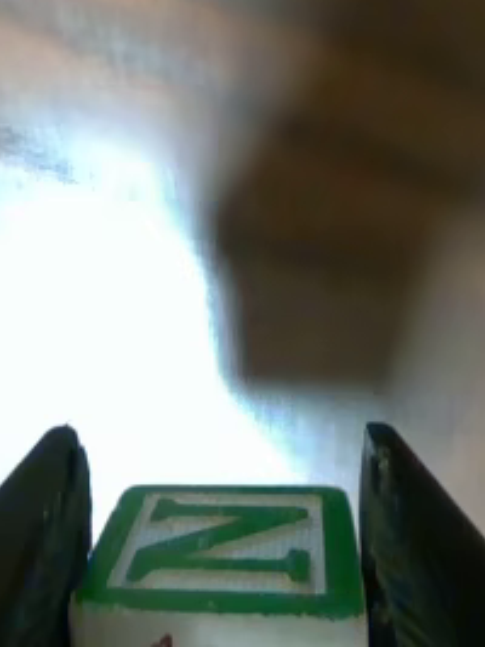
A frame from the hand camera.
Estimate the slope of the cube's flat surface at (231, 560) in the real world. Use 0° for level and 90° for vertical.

83 degrees

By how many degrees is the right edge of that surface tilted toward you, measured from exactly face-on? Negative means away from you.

2

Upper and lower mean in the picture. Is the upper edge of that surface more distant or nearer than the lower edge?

More distant

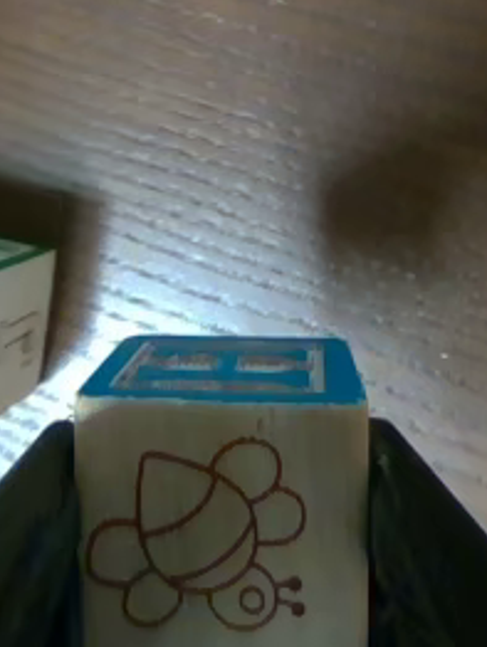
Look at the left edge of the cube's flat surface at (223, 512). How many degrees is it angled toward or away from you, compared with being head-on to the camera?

5 degrees away from me

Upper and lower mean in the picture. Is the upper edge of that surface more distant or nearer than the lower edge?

Nearer

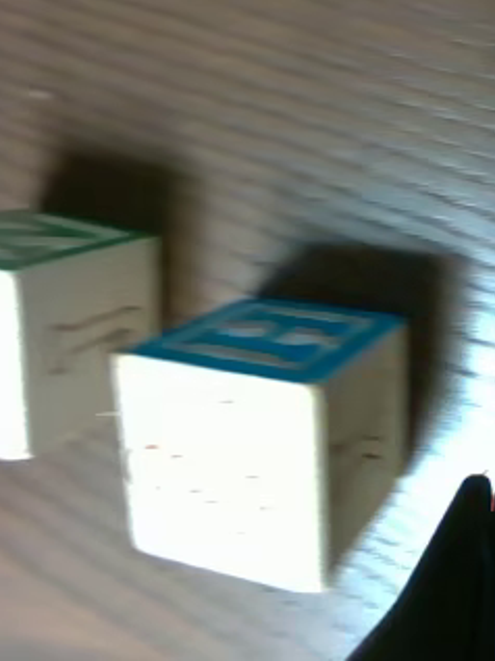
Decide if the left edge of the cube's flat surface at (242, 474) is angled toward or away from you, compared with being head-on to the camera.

Away from me

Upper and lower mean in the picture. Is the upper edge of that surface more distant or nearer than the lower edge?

Nearer

